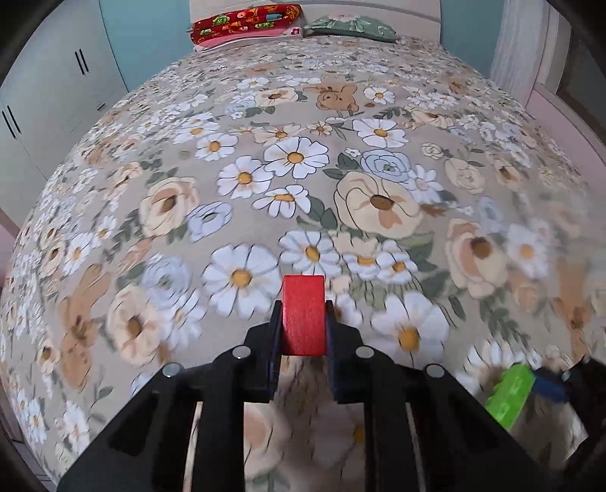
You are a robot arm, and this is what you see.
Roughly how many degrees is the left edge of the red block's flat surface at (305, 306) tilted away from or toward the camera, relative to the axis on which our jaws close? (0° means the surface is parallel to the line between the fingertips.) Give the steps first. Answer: Normal (right, down, forward): [-0.02, -0.49, -0.87]
Line between the fingertips: [1.00, 0.01, 0.00]
Result: 2 degrees away
